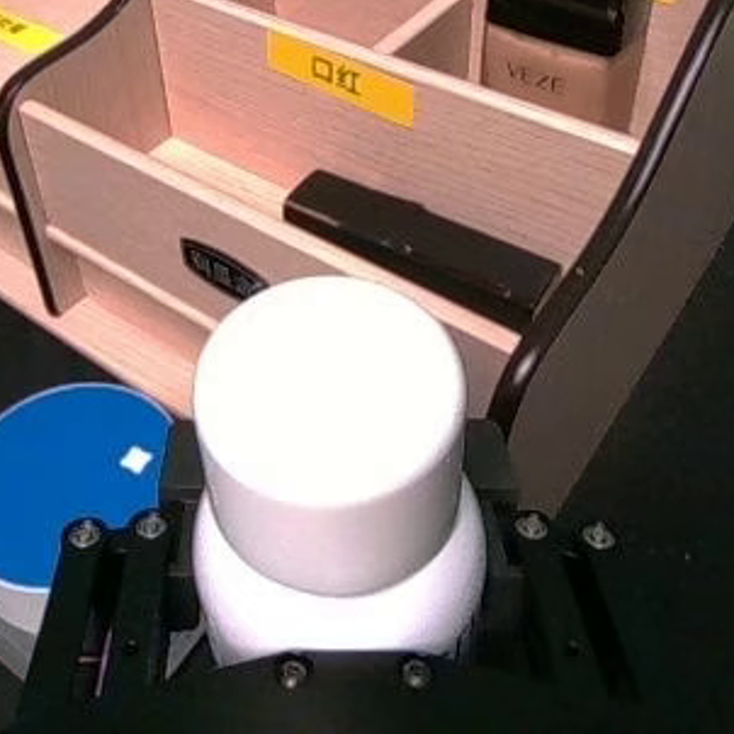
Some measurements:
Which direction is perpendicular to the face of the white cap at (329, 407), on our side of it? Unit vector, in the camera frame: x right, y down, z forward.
(-0.06, -0.62, -0.78)
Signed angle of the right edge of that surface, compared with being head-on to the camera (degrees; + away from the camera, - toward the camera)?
-6
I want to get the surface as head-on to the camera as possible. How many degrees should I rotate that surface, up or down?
turn it 36° down
